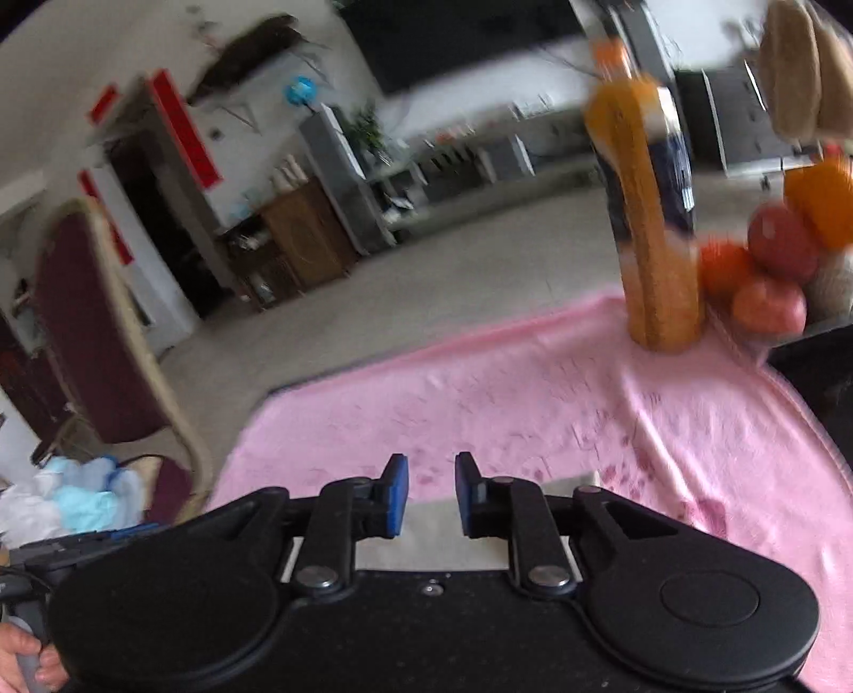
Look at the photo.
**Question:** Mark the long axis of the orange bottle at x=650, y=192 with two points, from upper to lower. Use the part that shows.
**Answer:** x=609, y=40 and x=664, y=351

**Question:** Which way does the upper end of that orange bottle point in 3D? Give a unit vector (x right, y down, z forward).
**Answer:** (-0.35, -0.81, -0.47)

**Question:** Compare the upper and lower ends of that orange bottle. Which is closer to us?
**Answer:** the upper end

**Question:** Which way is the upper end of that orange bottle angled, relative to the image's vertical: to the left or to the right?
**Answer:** to the left

